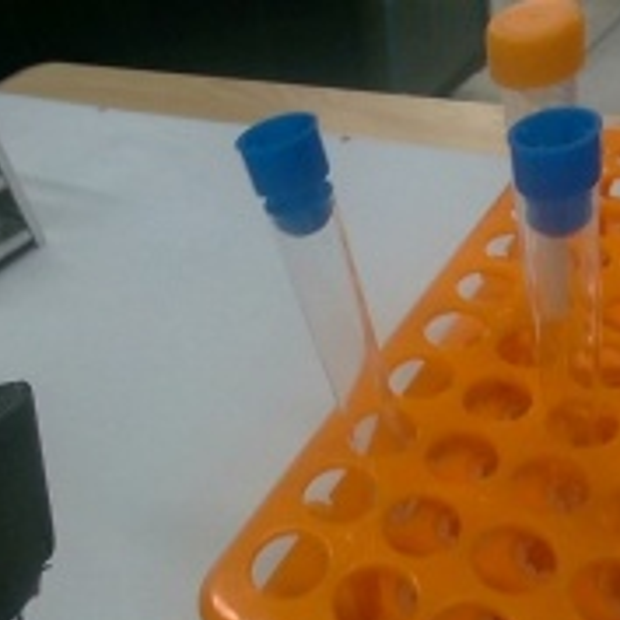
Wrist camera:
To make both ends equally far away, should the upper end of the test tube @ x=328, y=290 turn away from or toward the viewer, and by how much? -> Turn it 36 deg away from the viewer
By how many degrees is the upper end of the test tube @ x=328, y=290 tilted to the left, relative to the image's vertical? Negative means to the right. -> 18
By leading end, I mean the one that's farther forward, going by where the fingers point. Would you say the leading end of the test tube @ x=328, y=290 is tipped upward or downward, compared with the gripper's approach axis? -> Down
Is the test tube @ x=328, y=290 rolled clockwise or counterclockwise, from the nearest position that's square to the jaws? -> CCW
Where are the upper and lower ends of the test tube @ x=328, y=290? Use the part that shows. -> x=271, y=117 and x=382, y=452
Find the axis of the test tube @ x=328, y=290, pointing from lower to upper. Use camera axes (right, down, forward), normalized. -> x=-0.28, y=-0.77, z=-0.58
